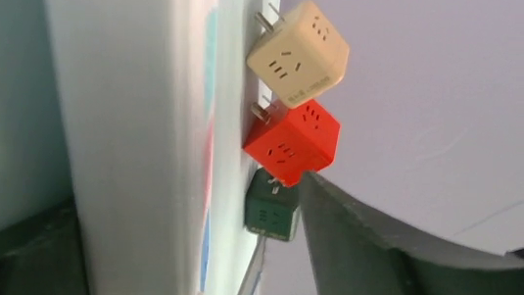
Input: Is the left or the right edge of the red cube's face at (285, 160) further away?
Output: the left edge
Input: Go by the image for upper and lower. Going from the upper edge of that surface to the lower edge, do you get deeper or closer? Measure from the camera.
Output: deeper
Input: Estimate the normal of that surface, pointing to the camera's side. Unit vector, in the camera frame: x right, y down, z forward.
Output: [-0.20, 0.56, -0.80]
